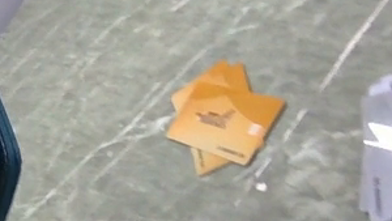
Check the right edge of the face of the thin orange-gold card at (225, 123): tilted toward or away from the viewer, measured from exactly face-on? Toward the viewer.
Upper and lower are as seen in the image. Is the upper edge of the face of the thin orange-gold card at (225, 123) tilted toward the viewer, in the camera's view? No.
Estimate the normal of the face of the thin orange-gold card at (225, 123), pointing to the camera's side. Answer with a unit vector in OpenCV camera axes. (-0.54, -0.50, -0.67)
